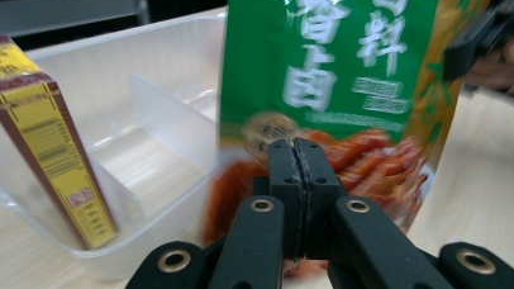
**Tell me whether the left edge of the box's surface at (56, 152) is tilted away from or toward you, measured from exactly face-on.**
Toward me

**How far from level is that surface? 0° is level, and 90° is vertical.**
89 deg

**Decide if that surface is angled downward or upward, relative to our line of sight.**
Downward

